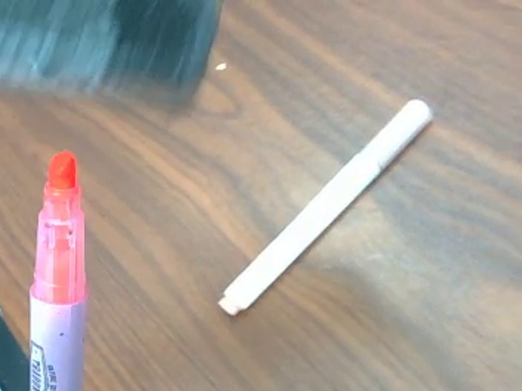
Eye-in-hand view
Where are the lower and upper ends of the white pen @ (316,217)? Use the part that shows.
(224,310) and (427,105)
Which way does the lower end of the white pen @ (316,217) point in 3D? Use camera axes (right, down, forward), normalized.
(-0.67, 0.72, -0.14)
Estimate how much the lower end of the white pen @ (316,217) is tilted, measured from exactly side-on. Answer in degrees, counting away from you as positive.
-10
